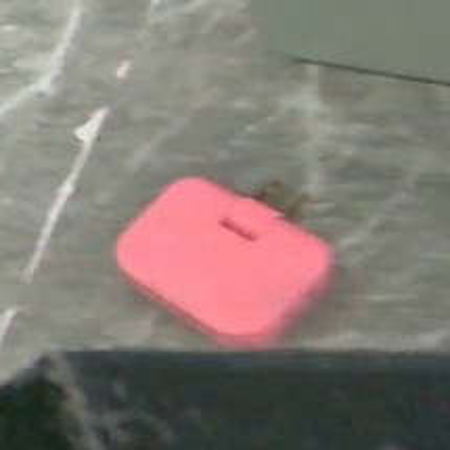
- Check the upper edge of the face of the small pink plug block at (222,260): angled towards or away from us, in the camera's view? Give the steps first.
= Normal (right, down, forward): [-0.06, -0.47, -0.88]
Result: away from us
